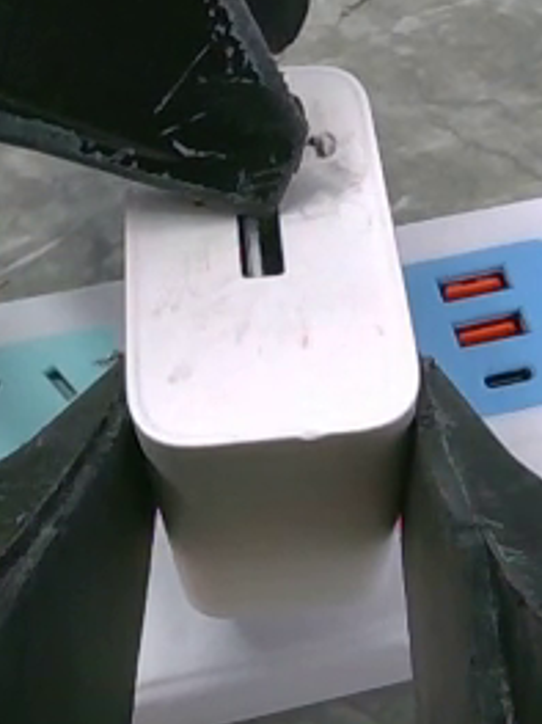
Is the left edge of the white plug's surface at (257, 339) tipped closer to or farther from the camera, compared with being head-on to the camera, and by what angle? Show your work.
Normal (right, down, forward): x=-0.05, y=-0.54, z=-0.84
Result: 4° farther.
